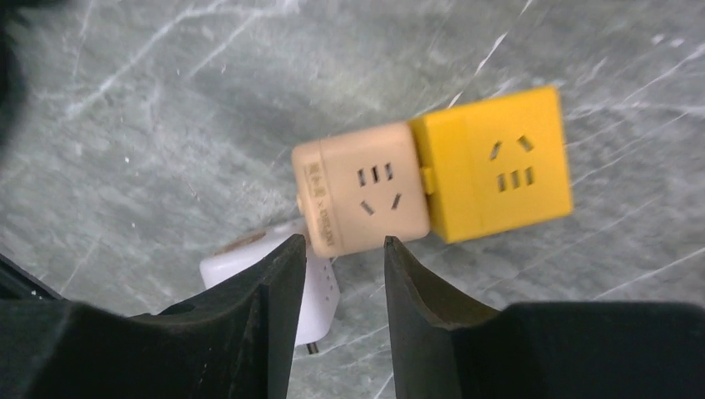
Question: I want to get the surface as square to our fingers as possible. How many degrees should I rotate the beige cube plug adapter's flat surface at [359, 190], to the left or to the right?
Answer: Turn it to the right by 1 degree

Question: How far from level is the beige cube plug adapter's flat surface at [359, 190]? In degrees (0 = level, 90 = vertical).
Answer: 7 degrees

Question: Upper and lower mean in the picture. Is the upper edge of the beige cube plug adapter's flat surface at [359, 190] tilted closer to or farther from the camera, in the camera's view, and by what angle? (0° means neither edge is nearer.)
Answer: Closer to the camera by 15 degrees

